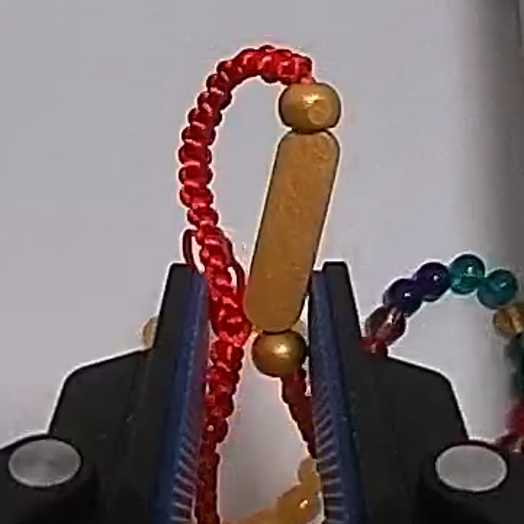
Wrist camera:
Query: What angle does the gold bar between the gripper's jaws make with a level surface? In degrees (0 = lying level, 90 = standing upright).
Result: 29 degrees.
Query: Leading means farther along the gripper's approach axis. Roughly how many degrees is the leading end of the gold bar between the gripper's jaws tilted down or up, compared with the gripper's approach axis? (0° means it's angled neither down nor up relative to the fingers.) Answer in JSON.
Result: {"direction": "up", "degrees": 72}
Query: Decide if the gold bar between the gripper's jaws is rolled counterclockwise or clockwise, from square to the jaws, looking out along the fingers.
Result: Clockwise.
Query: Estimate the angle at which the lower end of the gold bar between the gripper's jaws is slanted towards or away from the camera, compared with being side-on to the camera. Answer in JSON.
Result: {"direction": "away", "degrees": 6}
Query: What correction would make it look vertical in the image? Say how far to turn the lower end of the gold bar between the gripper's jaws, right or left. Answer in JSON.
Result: {"turn": "right", "degrees": 11}
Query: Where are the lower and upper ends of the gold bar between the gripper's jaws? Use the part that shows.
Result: x=268, y=332 and x=309, y=128
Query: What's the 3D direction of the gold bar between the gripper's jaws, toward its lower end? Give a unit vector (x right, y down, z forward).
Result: (-0.19, 0.97, 0.14)
